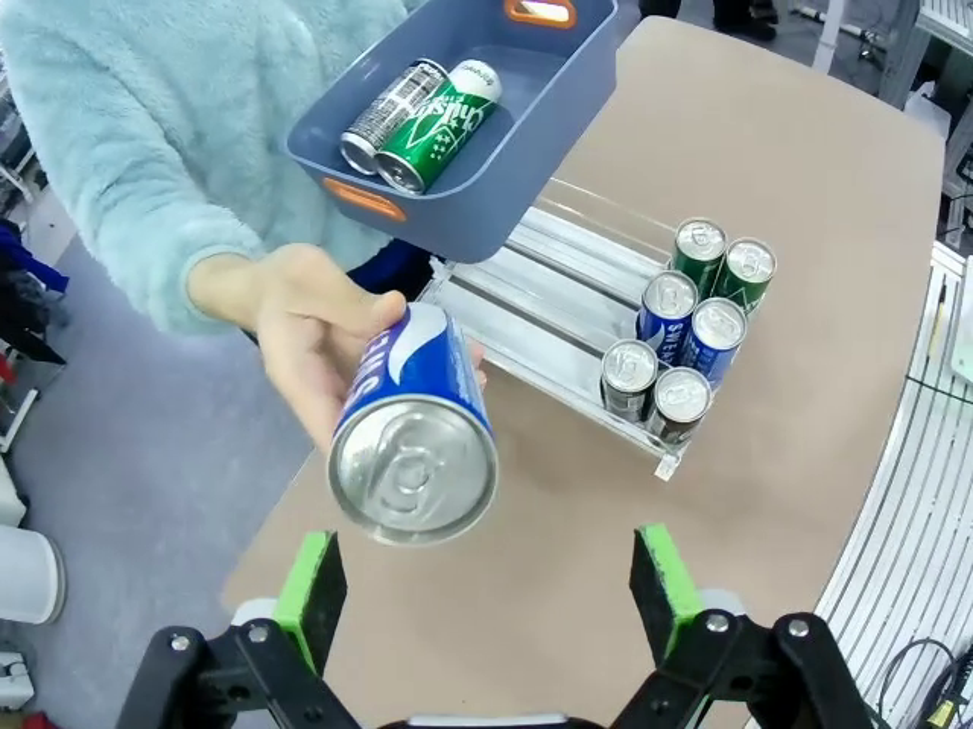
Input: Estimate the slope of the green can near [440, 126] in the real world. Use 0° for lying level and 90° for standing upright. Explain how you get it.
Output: Ends: lower [391, 185]; upper [492, 68]
Axis, upper to lower (right, down, forward): (-0.53, 0.82, -0.19)
Up: (-0.19, -0.36, -0.92)
Result: 1°
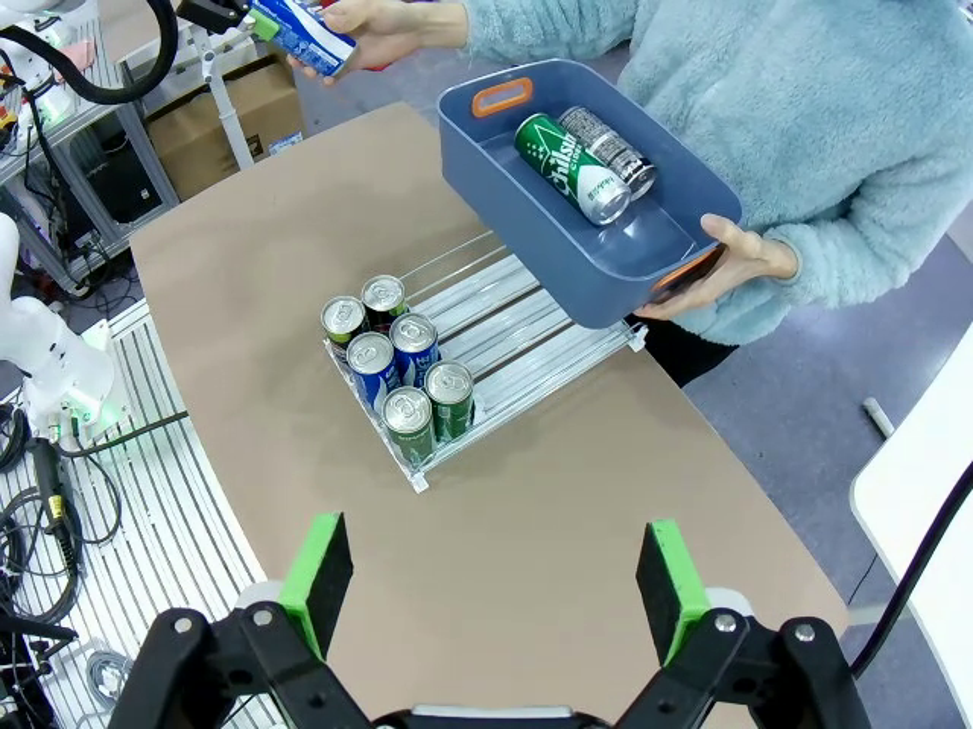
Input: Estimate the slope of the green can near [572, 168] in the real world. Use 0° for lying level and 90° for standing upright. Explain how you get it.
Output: Ends: left [520, 125]; right [622, 213]
Axis, right to left (right, down, forward): (-0.61, -0.73, 0.31)
Up: (0.05, -0.45, -0.89)
Result: 1°
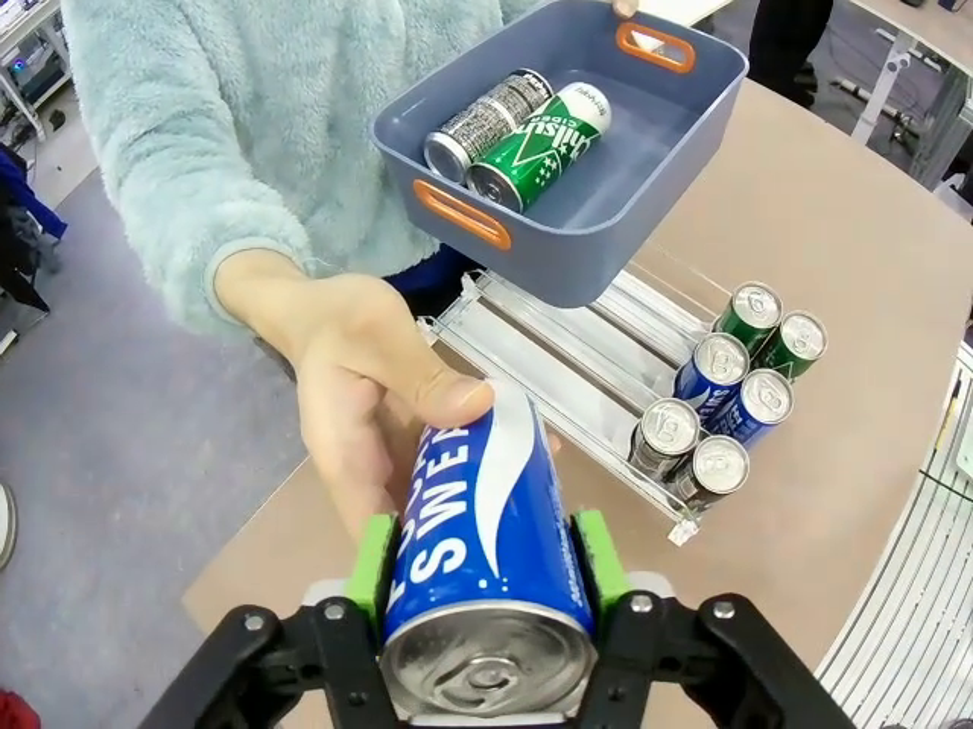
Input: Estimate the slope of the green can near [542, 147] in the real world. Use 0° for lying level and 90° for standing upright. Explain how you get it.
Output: Ends: left [485, 202]; right [601, 93]
Axis, right to left (right, down, forward): (-0.64, 0.73, -0.24)
Up: (-0.09, -0.41, -0.91)
Result: 2°
